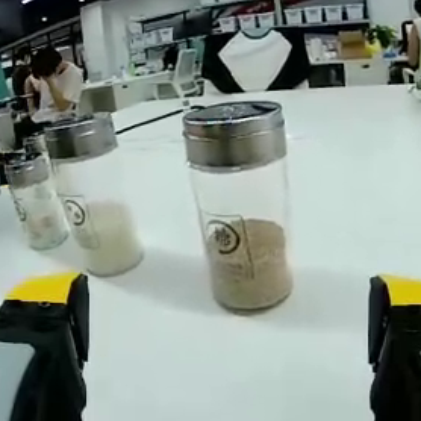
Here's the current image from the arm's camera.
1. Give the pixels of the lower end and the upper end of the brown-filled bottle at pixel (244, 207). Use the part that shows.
(253, 311) and (234, 102)
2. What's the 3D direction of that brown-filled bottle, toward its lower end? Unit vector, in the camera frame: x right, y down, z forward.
x=0.12, y=0.90, z=0.41
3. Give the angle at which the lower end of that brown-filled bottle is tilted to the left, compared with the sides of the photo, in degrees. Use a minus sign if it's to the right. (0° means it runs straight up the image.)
-5
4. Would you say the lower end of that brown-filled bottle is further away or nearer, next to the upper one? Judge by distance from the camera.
Further away
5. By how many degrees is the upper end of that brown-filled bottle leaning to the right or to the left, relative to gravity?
1° to the right
